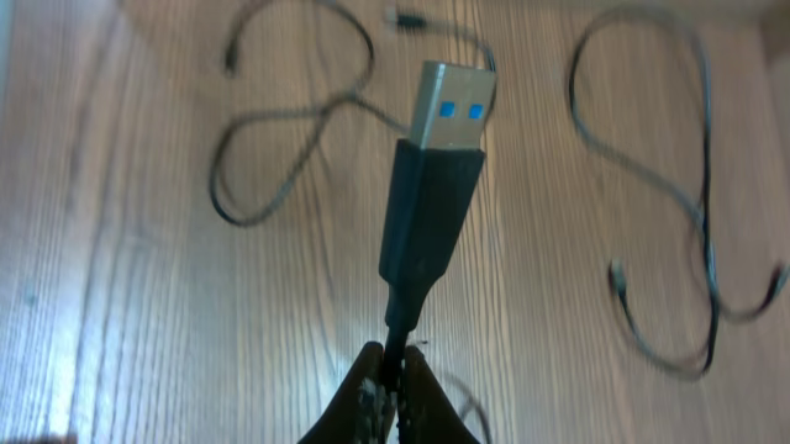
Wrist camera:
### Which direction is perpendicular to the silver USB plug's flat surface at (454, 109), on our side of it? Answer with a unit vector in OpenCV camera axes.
x=0.39, y=0.42, z=-0.82

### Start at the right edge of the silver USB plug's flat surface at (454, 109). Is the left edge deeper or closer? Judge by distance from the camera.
Closer

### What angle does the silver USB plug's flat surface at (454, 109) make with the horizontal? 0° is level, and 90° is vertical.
36°

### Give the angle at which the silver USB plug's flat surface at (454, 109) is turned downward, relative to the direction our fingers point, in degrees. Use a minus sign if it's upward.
1

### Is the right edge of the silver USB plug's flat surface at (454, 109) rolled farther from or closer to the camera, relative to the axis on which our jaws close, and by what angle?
24° farther

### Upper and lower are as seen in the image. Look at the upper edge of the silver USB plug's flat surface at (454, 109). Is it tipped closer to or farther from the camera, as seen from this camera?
Closer

